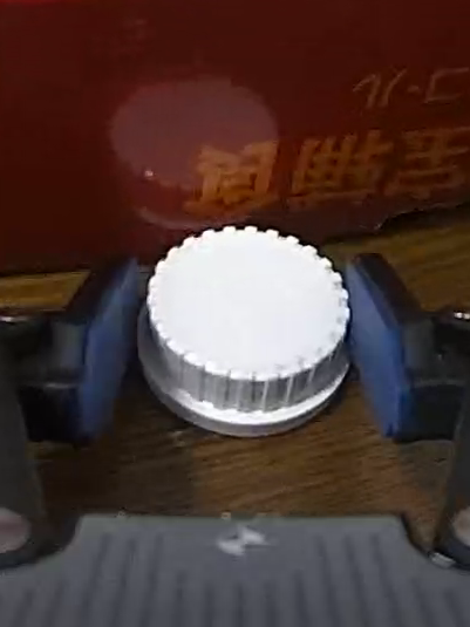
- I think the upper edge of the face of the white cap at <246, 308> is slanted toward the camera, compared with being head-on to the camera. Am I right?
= No.
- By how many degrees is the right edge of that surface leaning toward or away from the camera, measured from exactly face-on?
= 3 degrees away from the camera.
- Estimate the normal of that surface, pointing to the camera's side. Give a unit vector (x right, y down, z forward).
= x=0.03, y=-0.61, z=-0.79
